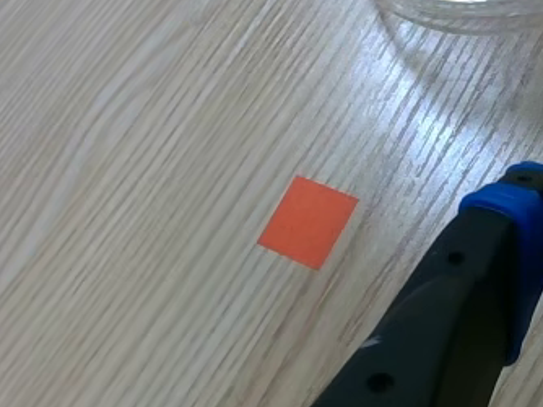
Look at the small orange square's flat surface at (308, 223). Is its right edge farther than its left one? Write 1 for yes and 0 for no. 0
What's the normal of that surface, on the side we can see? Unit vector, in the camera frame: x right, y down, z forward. x=-0.51, y=-0.31, z=-0.80
